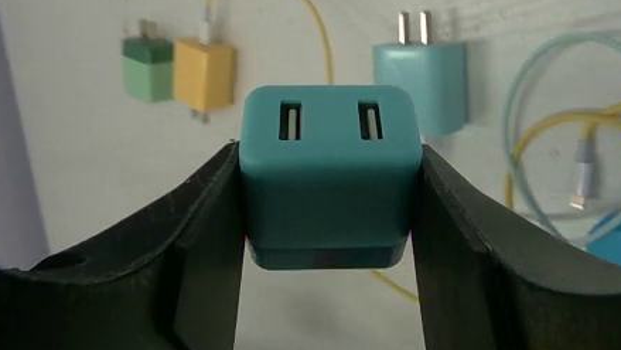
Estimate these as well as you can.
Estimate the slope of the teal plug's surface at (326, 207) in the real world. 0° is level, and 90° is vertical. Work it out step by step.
Normal (right, down, forward): x=0.03, y=0.71, z=-0.70
Up: x=-0.69, y=0.25, z=-0.68
Result: 51 deg
